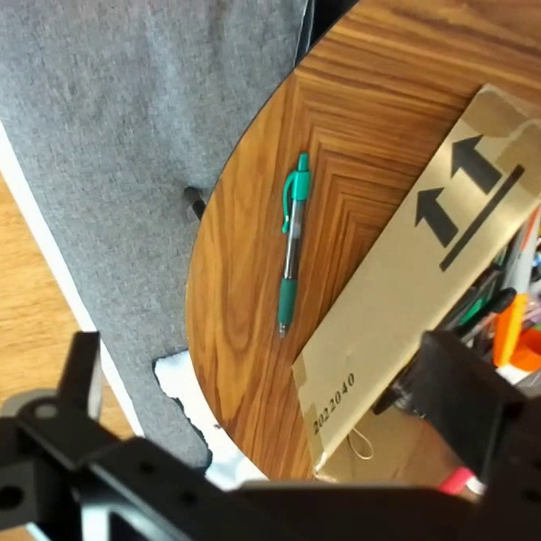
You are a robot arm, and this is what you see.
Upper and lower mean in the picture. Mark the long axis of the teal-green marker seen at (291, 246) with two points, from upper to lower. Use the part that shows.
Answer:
(299, 153) and (284, 337)
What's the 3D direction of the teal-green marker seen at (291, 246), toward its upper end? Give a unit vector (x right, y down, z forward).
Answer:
[0.05, -0.85, -0.52]
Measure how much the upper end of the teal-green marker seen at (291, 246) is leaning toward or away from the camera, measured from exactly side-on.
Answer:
toward by 29 degrees
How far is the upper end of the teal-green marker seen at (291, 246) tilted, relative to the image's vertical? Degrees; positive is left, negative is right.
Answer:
-5
